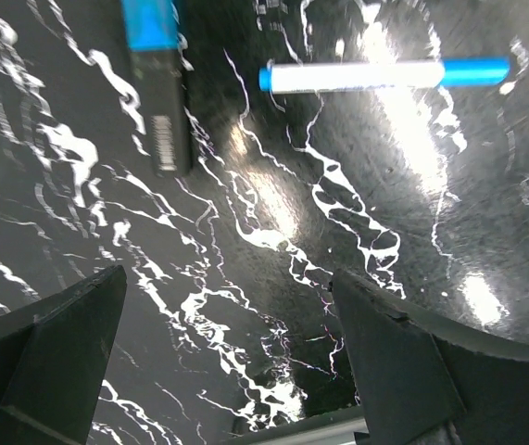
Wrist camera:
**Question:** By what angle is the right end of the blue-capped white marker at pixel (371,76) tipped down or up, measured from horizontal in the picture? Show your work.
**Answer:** Ends: right (509,70); left (259,81)
Result: 2 deg up

